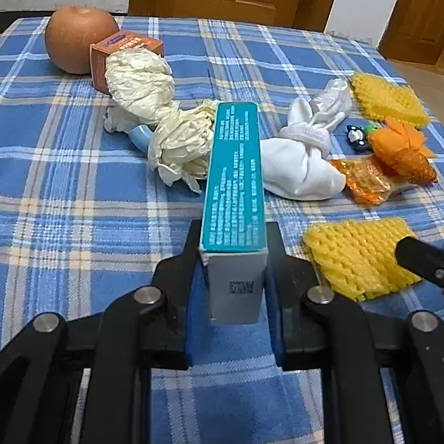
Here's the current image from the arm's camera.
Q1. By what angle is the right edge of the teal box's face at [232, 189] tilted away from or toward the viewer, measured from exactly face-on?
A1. 1° toward

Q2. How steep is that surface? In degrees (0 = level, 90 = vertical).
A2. 11°

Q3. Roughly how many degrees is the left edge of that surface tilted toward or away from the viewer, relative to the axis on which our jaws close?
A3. 1° away

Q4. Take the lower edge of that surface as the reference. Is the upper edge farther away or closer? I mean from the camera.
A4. Farther away

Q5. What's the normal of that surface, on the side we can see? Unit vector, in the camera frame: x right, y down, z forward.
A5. (-0.04, -0.60, -0.80)

